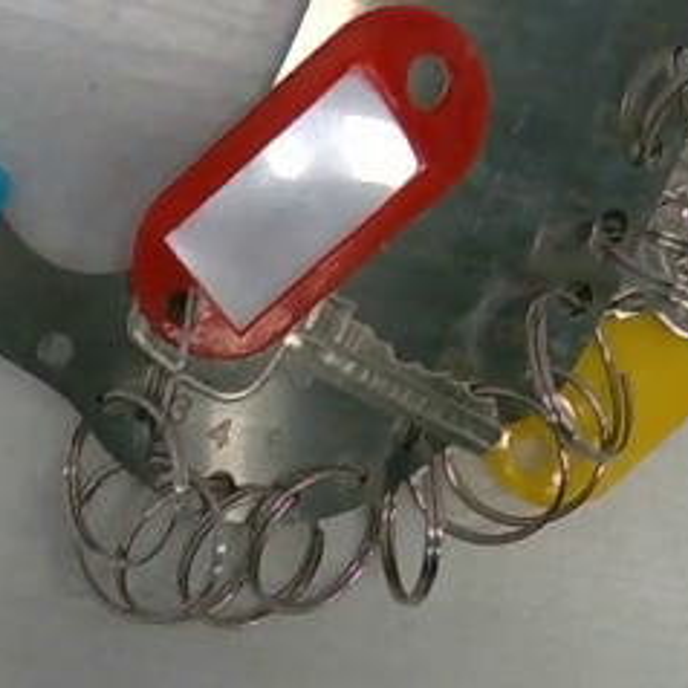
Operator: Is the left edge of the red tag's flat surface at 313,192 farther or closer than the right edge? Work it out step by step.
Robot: Normal (right, down, forward): x=0.23, y=0.15, z=-0.96
Result: closer
